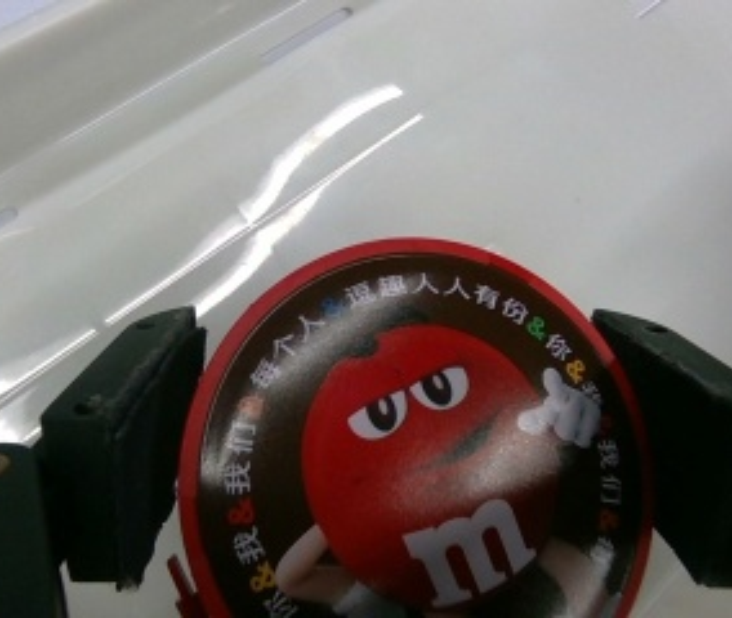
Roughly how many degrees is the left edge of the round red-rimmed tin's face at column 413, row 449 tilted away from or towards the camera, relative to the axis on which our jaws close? Towards the camera by 6°.
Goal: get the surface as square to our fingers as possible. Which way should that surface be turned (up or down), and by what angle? Turn it down by 29°.
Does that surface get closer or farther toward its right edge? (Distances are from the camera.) Farther.
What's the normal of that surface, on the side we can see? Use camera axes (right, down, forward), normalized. [0.14, -0.20, -0.97]
